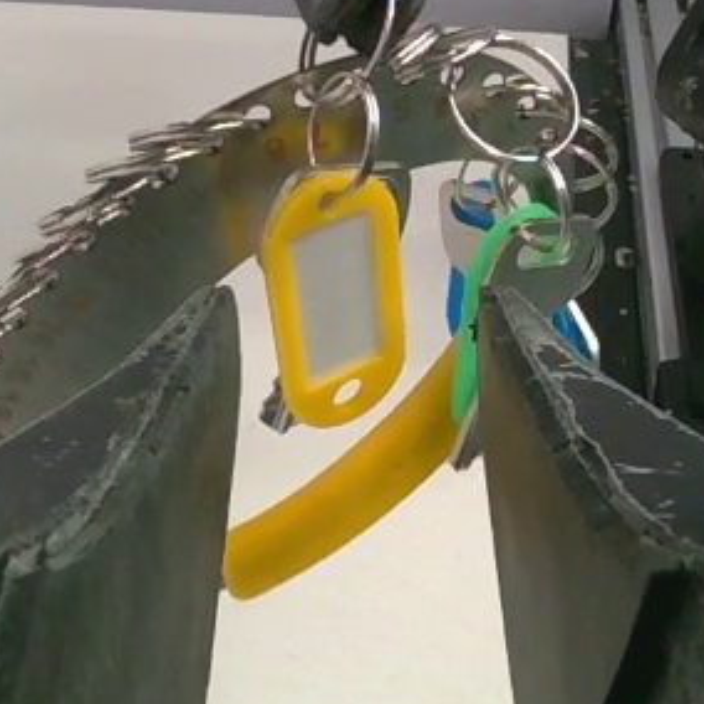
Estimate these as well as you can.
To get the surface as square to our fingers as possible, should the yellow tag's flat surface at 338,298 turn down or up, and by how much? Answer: turn it 19 deg down
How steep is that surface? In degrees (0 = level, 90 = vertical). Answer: 85 deg
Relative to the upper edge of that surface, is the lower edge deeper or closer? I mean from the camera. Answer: deeper
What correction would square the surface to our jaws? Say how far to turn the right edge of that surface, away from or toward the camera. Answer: turn it 17 deg toward the camera
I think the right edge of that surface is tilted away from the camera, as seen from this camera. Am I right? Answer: yes
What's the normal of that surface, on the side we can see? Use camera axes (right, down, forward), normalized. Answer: [0.28, 0.61, -0.74]
